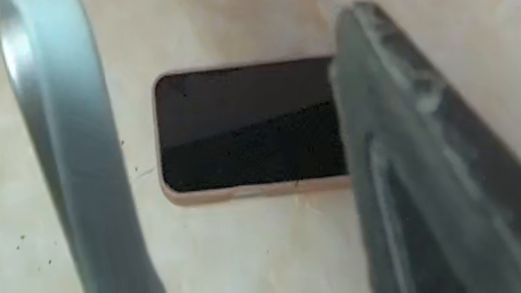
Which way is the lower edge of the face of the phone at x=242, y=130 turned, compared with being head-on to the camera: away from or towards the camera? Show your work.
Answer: Normal (right, down, forward): [0.04, -0.46, -0.88]
Result: Towards
